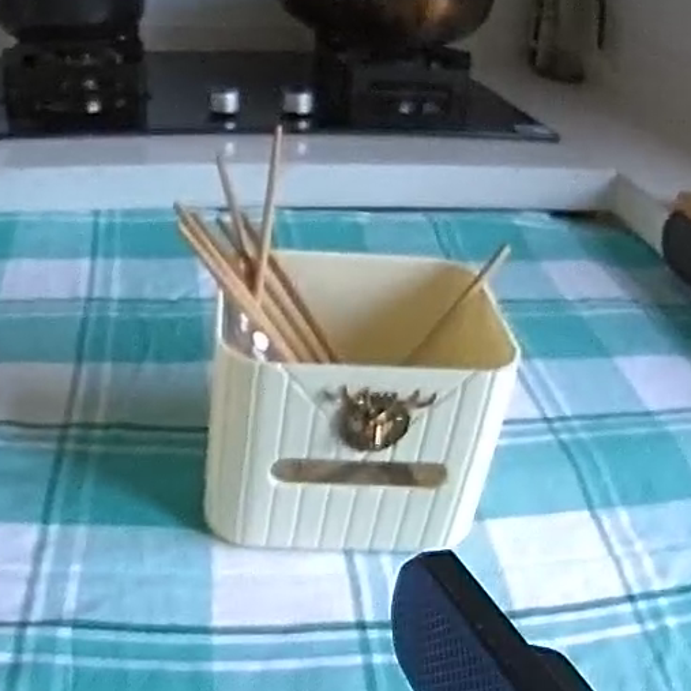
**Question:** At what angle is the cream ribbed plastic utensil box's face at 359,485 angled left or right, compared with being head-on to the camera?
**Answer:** right by 8°

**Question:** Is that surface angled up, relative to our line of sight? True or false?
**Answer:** false

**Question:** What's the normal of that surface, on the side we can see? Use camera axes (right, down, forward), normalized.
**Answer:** [0.11, 0.53, -0.84]

